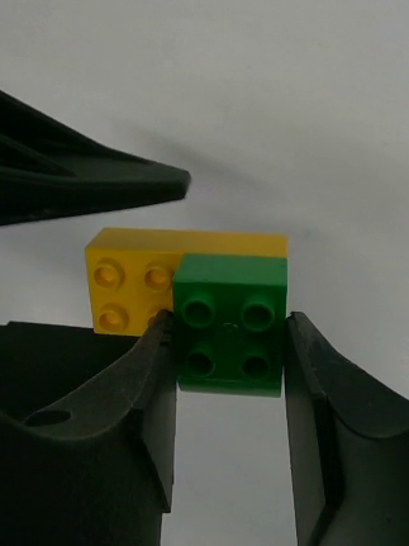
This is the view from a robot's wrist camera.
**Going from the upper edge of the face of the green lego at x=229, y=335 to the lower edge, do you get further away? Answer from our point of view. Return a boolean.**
True

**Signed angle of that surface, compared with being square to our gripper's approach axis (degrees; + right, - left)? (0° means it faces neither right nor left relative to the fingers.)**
-4

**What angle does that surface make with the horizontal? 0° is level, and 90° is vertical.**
25 degrees

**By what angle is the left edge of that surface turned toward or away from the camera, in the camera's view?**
5 degrees away from the camera

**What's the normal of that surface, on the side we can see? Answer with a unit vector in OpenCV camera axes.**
(-0.12, 0.39, -0.91)

